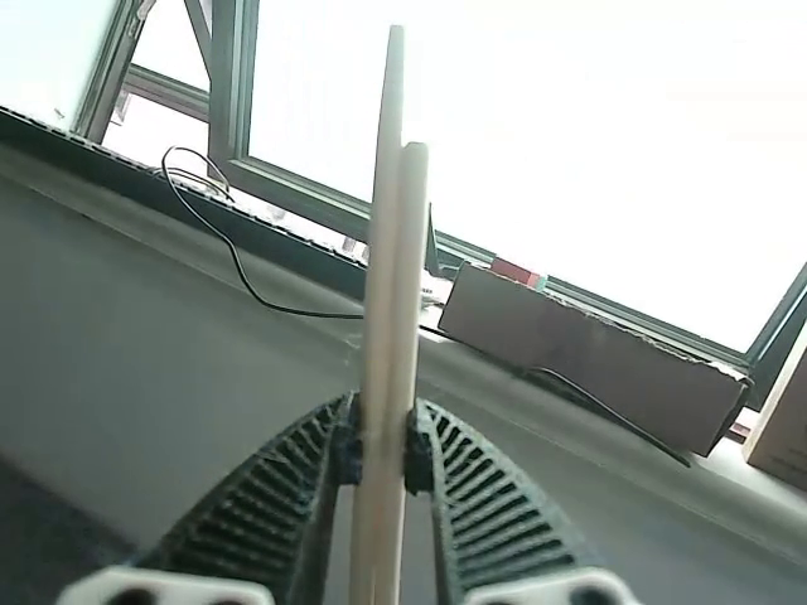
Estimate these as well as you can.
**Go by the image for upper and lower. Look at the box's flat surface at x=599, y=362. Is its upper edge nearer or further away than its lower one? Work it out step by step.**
Normal (right, down, forward): (-0.44, 0.08, -0.89)
Result: nearer

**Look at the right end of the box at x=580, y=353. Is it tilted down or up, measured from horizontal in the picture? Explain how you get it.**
Ends: right x=731, y=425; left x=451, y=291
Result: down

